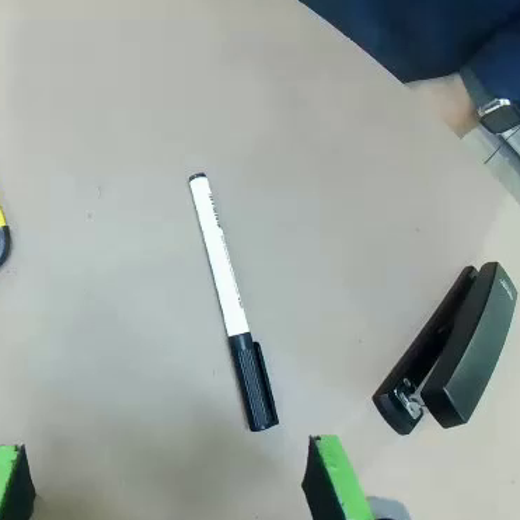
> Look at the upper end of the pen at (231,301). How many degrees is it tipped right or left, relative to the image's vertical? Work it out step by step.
Ends: upper (193,174); lower (264,429)
Result: Left by 15 degrees
